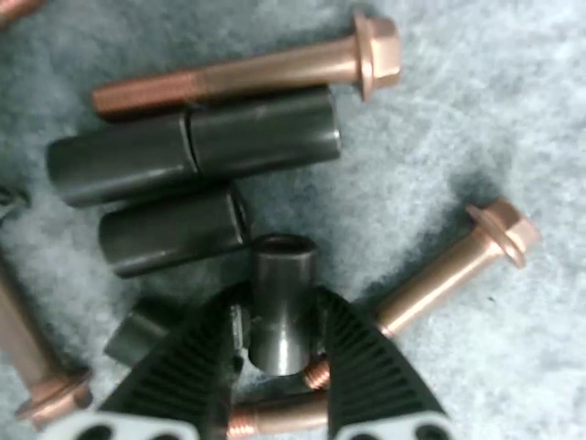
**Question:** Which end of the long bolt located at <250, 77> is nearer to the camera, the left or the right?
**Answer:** right

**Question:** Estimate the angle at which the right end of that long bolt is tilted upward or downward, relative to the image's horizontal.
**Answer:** 9° up

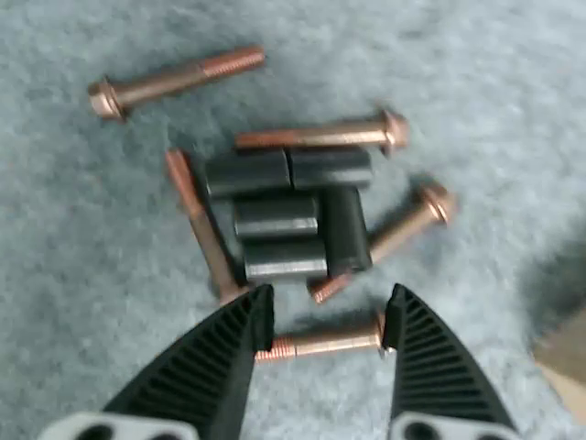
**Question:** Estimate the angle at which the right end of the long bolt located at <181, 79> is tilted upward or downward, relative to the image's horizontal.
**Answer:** 17° up

